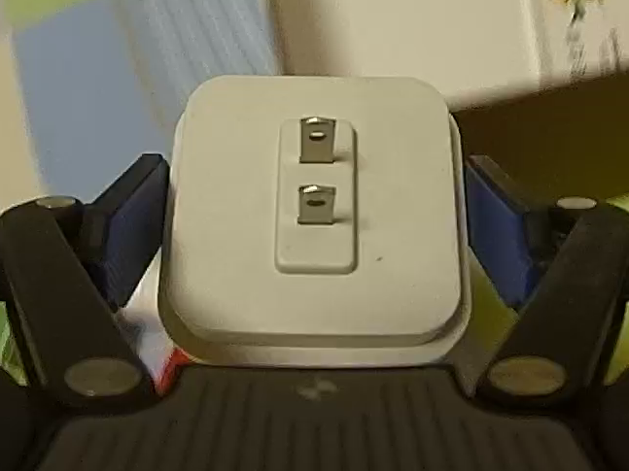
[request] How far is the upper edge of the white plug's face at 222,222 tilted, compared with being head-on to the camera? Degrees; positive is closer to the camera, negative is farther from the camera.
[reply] -21
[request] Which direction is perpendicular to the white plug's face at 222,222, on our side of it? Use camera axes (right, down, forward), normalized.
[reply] [0.01, -0.35, -0.94]
